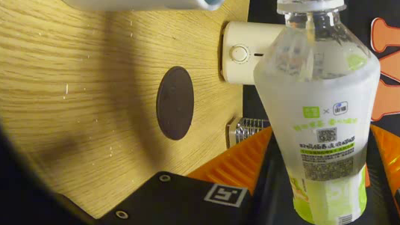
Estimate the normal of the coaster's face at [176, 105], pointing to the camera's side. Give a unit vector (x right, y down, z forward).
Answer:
[0.93, 0.10, -0.36]
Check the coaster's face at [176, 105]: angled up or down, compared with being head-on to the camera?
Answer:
down
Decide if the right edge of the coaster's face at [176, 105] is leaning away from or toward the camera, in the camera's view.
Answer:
away
